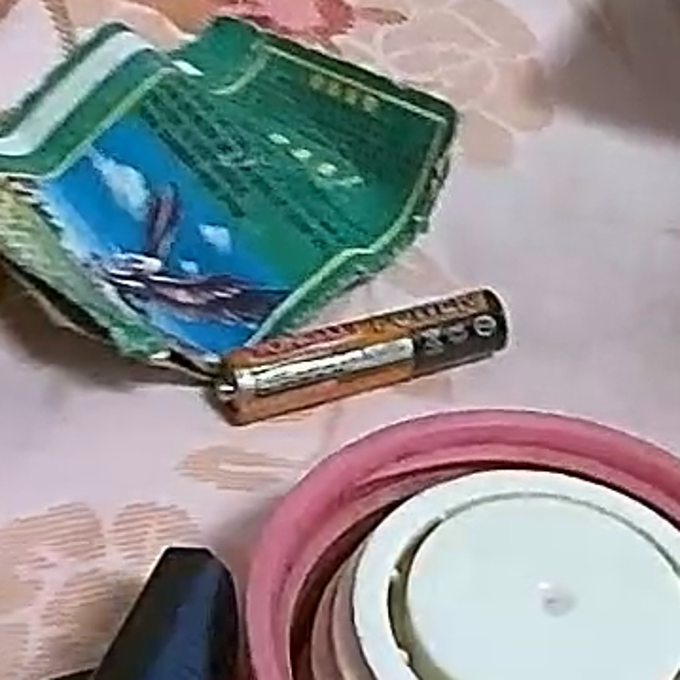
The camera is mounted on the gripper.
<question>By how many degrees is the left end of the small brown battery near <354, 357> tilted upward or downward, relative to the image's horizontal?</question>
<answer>Downward by 14°</answer>
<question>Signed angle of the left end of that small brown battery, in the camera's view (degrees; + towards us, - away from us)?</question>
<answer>16</answer>
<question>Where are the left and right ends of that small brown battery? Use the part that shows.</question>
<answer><202, 396> and <507, 317></answer>
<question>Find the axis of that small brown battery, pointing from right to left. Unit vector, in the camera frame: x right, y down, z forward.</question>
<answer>(-0.94, 0.23, -0.26)</answer>
